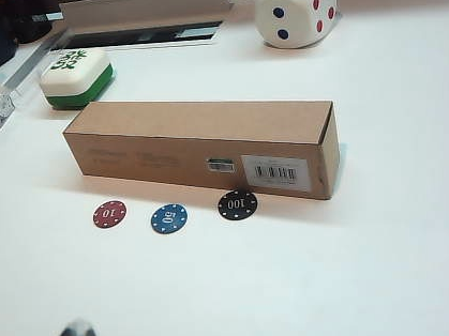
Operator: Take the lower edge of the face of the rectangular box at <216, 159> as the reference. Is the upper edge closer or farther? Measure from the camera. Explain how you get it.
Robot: Normal (right, down, forward): x=-0.33, y=0.65, z=-0.68
Result: closer
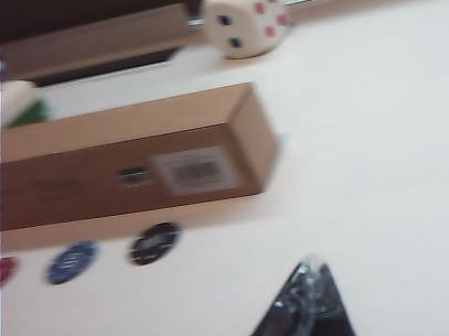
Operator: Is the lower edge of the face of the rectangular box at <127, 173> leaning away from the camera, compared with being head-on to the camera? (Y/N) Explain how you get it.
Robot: Normal (right, down, forward): x=-0.33, y=0.60, z=-0.73
Result: Y
